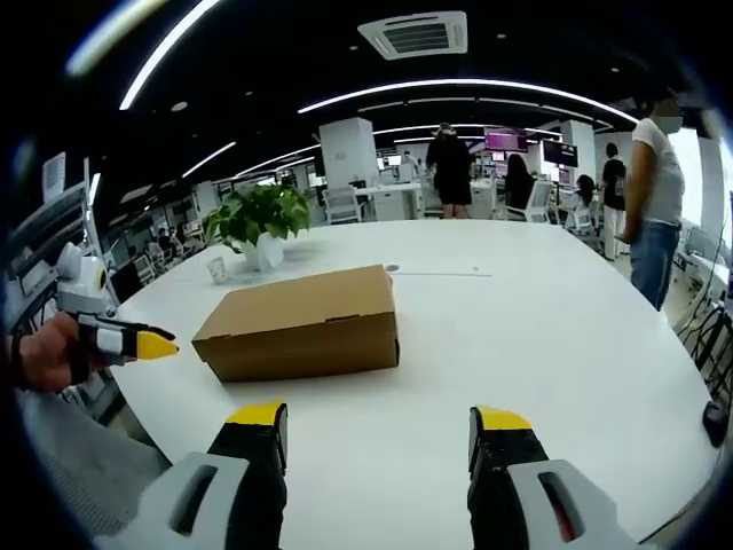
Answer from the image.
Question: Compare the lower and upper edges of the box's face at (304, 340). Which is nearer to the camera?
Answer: upper

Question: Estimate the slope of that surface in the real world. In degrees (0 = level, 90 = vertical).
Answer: 89°

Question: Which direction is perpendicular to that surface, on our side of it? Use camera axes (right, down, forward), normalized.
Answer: (0.05, 0.40, -0.91)

